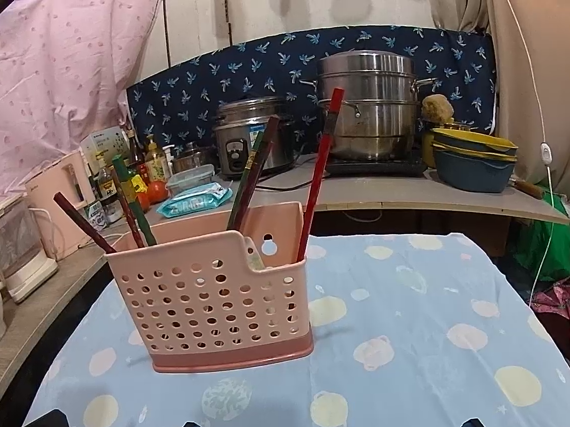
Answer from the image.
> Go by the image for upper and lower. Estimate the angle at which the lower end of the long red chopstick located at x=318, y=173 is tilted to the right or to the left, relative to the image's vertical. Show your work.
Ends: lower x=299, y=261; upper x=339, y=88
Result: 13 degrees left.
